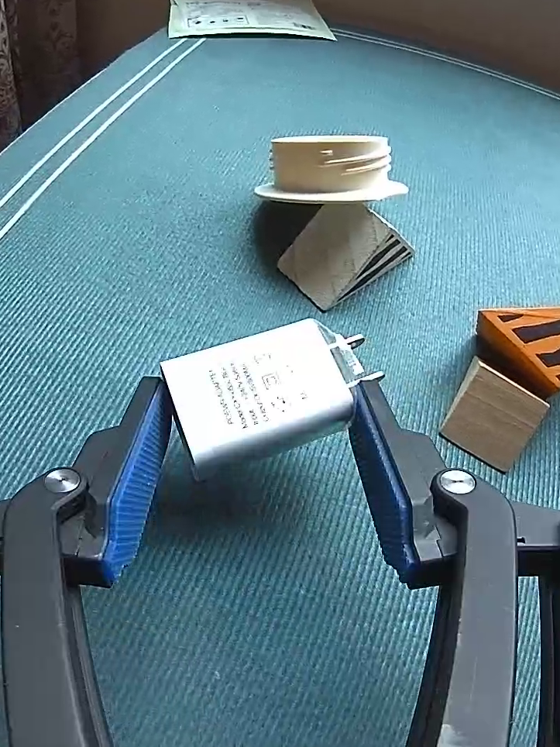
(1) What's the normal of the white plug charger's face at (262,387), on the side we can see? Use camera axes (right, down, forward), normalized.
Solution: (0.10, -0.44, -0.89)
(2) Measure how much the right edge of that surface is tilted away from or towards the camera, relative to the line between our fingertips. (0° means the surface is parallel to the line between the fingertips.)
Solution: away from the camera by 3°
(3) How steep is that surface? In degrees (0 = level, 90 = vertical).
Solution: 4°
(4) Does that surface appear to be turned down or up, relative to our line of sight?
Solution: up
